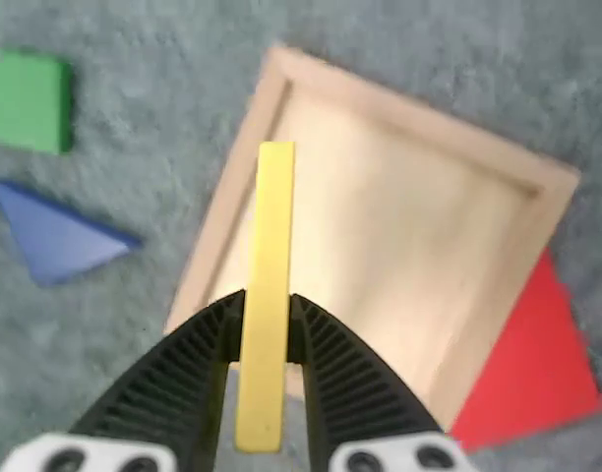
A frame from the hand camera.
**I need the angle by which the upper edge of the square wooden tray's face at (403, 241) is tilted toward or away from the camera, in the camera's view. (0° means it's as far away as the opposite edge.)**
8° toward the camera.

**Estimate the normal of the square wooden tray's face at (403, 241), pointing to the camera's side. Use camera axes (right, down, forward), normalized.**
[-0.11, 0.13, -0.99]

